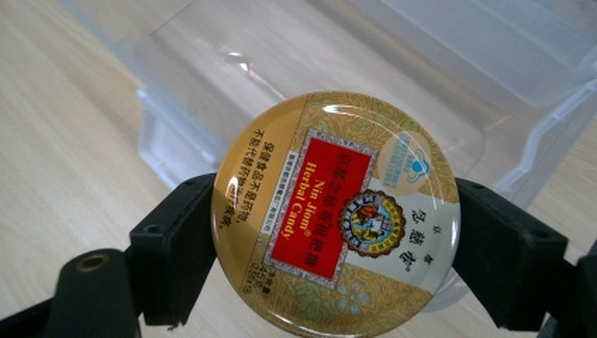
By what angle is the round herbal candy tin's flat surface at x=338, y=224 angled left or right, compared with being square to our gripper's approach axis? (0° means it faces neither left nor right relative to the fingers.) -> left by 4°
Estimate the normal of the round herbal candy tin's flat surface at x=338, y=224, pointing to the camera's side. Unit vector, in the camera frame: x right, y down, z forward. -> (-0.06, -0.16, -0.99)
